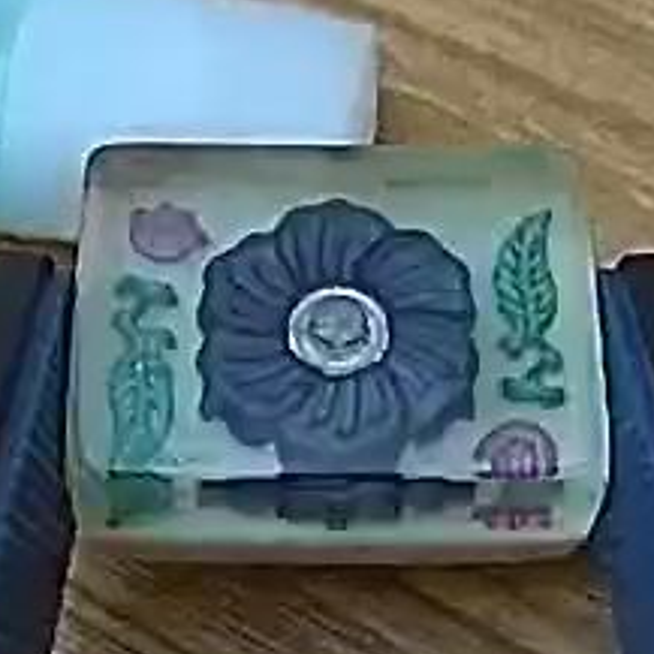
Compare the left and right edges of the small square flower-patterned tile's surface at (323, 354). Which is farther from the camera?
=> left
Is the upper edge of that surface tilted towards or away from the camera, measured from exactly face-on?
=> away
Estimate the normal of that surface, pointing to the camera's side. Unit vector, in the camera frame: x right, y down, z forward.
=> [-0.14, -0.37, -0.92]
